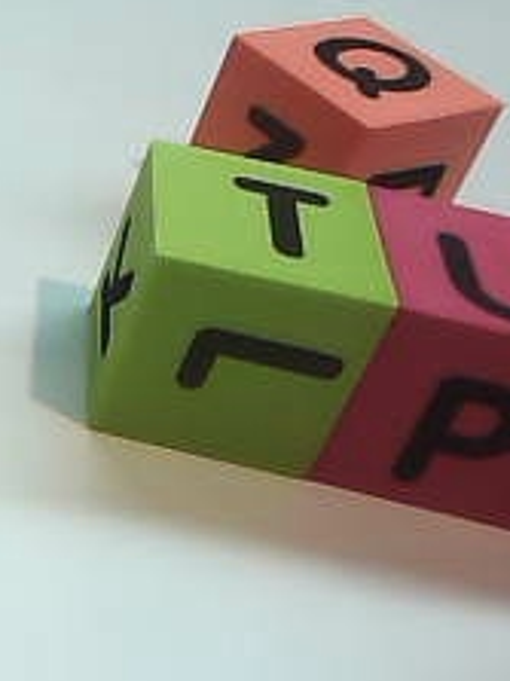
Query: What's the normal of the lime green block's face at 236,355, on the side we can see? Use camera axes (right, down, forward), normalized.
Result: x=0.09, y=0.58, z=-0.81
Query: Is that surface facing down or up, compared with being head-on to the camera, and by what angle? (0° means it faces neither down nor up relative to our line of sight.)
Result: down by 36 degrees
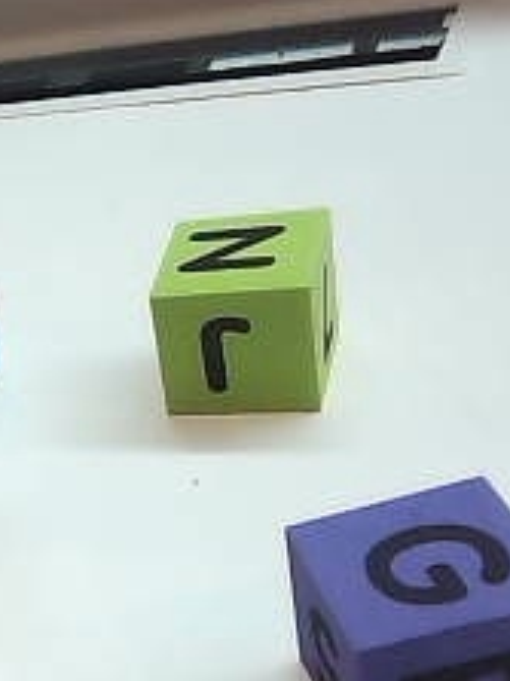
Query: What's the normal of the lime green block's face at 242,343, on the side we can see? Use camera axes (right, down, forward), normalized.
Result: x=-0.13, y=0.56, z=-0.82
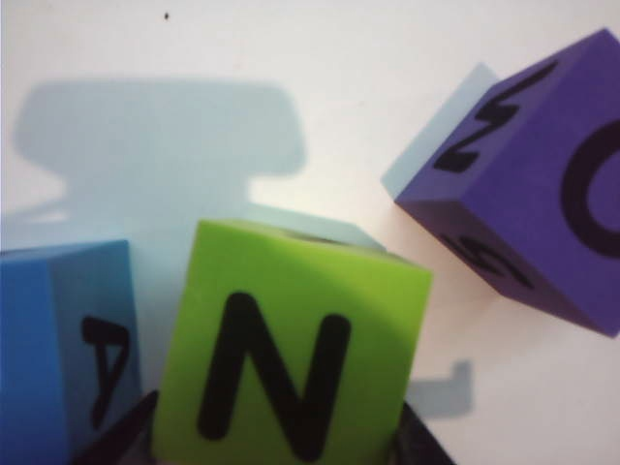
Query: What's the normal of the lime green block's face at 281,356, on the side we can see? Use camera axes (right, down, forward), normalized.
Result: x=0.02, y=-0.03, z=-1.00
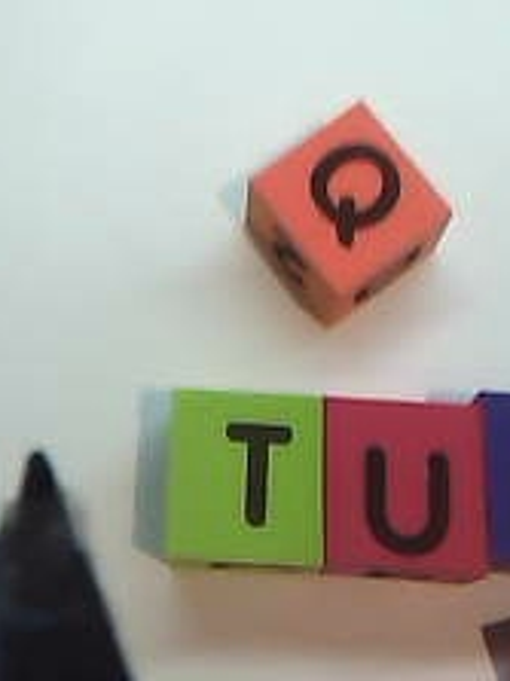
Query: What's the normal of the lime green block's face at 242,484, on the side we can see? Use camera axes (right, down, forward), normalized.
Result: x=0.03, y=-0.16, z=-0.99
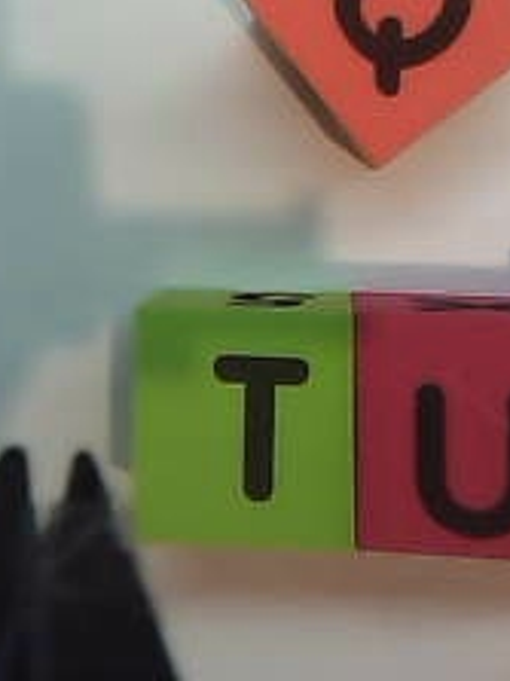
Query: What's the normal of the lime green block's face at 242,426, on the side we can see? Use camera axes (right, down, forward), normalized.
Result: x=-0.07, y=0.14, z=-0.99
